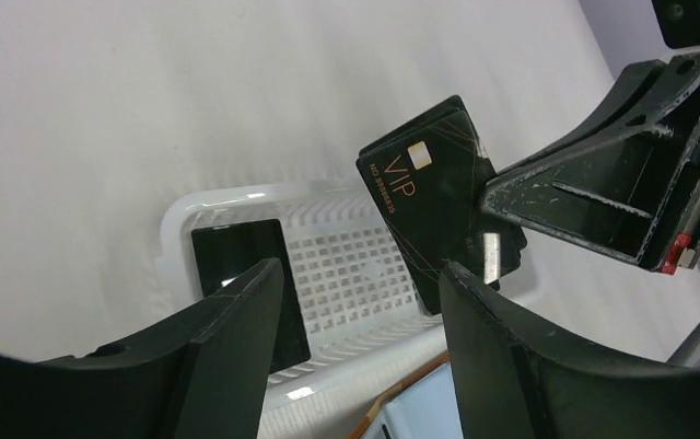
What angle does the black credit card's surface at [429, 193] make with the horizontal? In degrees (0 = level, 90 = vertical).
39 deg
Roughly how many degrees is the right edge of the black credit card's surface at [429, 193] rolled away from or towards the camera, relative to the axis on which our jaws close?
6 deg away from the camera
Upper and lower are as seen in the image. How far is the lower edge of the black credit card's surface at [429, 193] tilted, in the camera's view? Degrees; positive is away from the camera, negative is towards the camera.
8
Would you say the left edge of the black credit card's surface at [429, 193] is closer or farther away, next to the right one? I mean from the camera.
closer
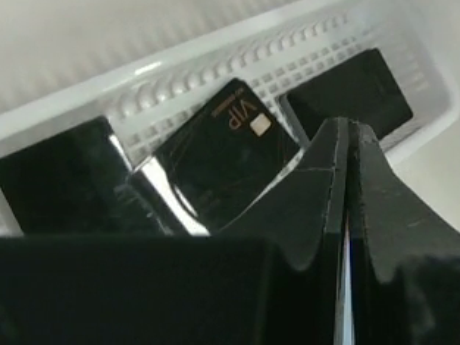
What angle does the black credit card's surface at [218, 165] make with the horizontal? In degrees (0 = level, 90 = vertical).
2 deg
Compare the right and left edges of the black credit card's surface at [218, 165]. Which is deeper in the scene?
the right edge
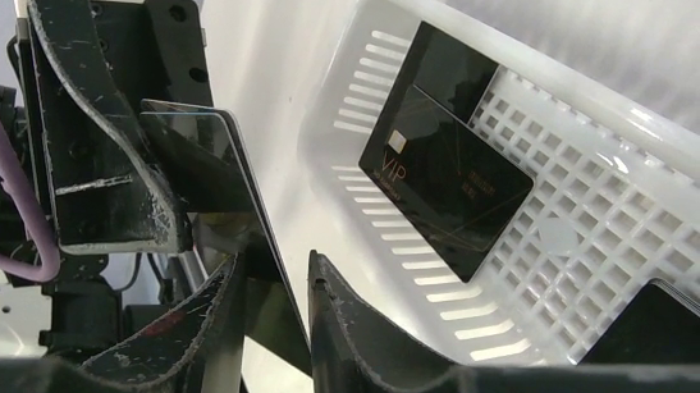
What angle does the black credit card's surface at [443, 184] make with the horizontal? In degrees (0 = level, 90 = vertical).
2 deg
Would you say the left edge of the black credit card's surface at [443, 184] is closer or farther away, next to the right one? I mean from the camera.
farther away
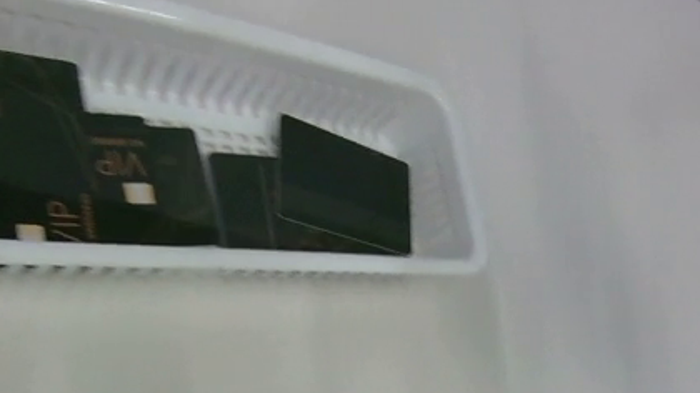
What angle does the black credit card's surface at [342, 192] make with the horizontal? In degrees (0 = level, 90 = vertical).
4 deg
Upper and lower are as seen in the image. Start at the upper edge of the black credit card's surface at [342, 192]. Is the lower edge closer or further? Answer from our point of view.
closer
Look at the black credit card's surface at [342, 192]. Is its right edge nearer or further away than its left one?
further away
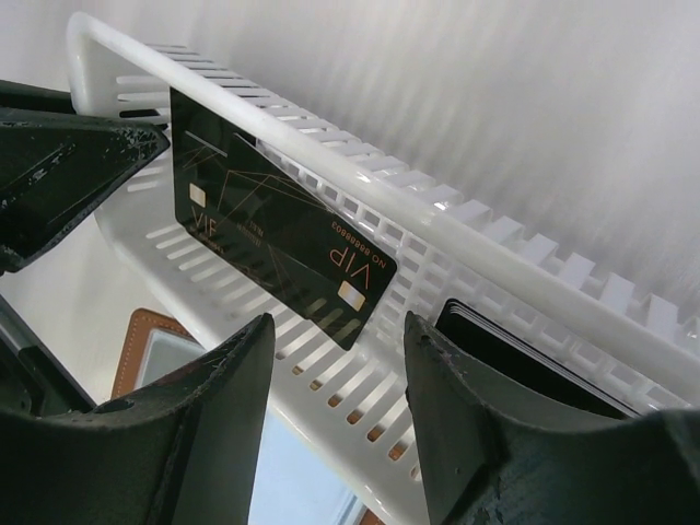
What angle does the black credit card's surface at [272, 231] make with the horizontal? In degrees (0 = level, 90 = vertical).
18 deg
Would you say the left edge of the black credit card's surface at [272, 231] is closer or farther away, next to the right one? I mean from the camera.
farther away
